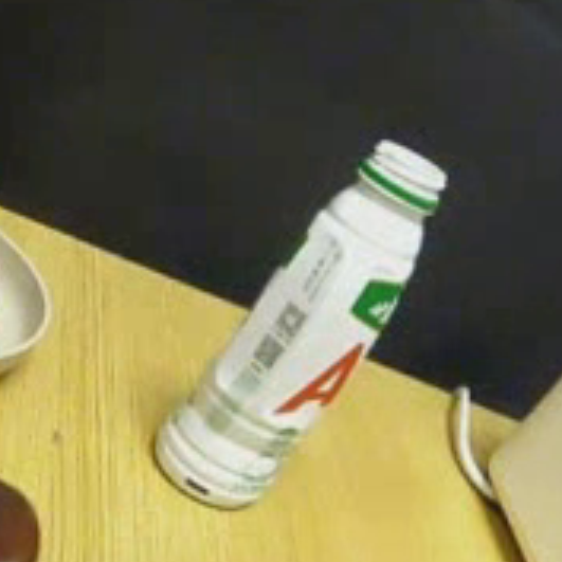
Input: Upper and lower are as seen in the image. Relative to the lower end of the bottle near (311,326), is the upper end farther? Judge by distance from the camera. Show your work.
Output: Ends: upper (419,153); lower (189,492)
Axis, lower to upper (right, down, forward): x=0.50, y=-0.85, z=-0.17
Result: no
